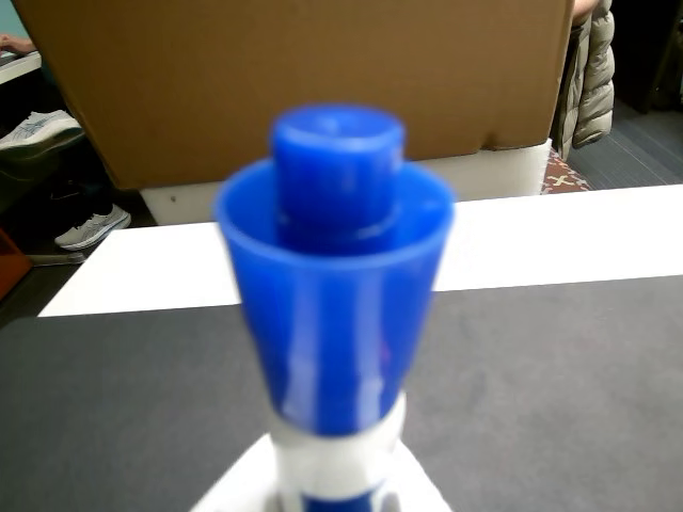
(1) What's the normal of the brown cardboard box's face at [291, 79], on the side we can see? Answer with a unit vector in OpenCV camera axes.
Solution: (-0.01, 0.65, -0.76)
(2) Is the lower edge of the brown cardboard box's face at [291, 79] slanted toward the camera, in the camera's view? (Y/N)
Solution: N
